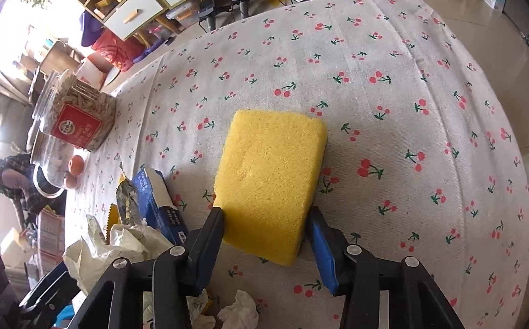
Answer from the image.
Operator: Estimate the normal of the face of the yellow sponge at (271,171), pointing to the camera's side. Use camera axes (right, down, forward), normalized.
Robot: (-0.33, -0.20, -0.92)
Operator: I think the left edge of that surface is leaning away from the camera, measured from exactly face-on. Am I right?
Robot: yes
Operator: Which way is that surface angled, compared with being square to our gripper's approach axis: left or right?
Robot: left
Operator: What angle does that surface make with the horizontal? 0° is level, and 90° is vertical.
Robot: 4°
